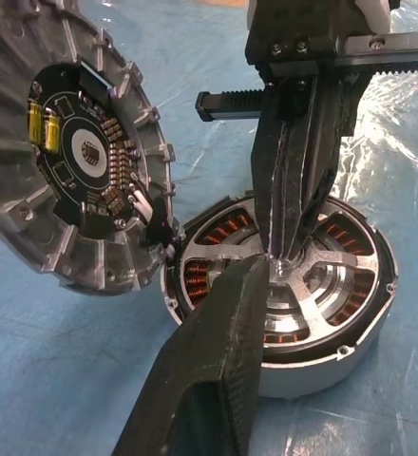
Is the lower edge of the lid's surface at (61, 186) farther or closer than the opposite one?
Closer
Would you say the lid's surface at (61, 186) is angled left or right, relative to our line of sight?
Right
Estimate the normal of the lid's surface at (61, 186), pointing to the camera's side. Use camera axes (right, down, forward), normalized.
x=0.91, y=-0.19, z=-0.36
